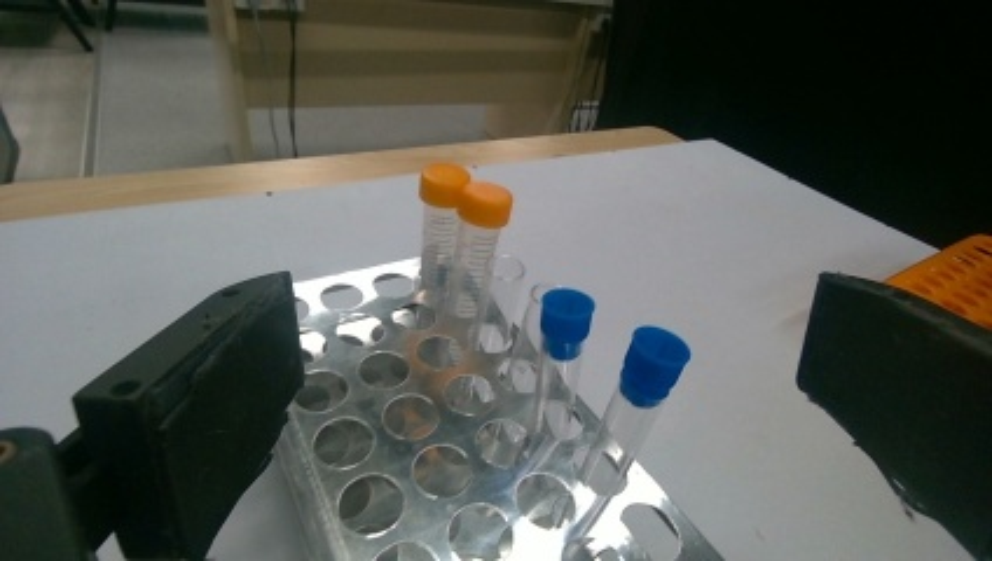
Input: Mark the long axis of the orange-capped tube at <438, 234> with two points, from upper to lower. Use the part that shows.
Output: <443, 163> and <432, 305>
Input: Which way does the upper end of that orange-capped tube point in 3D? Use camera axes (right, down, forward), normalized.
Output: x=0.13, y=-0.78, z=-0.61
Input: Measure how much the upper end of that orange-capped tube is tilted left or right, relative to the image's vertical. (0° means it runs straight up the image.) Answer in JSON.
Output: {"direction": "right", "degrees": 4}
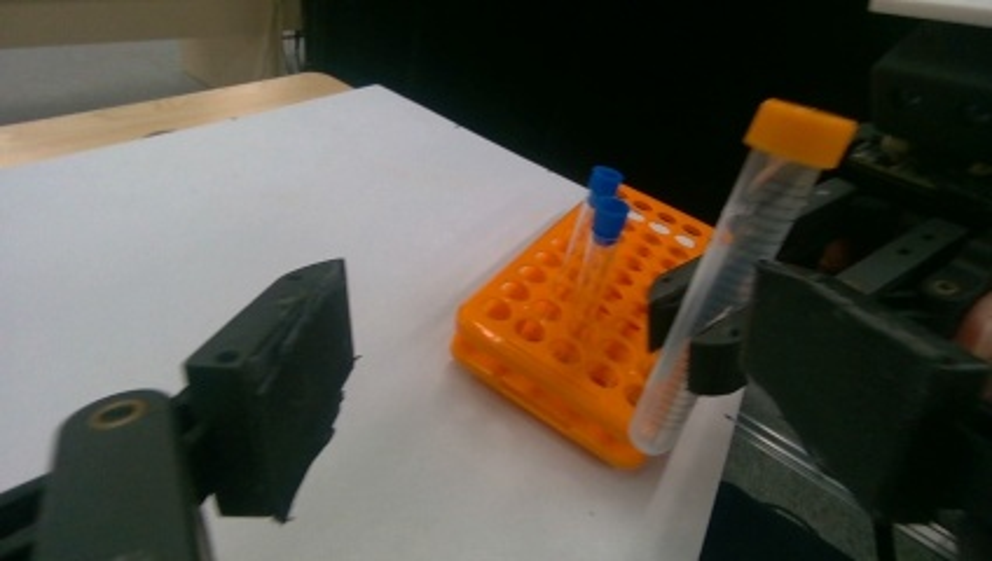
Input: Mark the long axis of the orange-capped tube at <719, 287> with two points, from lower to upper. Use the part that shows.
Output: <632, 445> and <815, 110>
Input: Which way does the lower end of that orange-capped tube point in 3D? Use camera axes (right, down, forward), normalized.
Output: x=-0.27, y=0.85, z=0.45
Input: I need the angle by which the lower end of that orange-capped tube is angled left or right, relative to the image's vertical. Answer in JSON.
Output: {"direction": "left", "degrees": 29}
